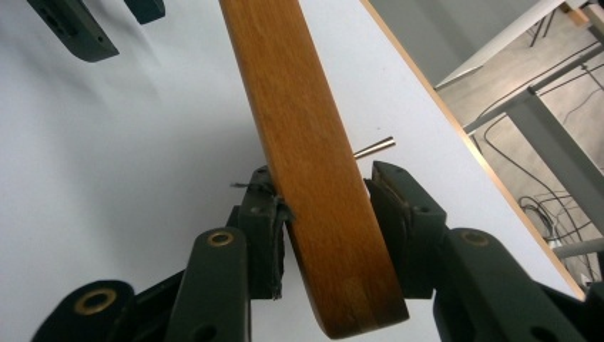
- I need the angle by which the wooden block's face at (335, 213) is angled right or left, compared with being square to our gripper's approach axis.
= Right by 3 degrees.
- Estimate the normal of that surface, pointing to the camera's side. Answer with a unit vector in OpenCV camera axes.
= [0.06, -0.20, -0.98]
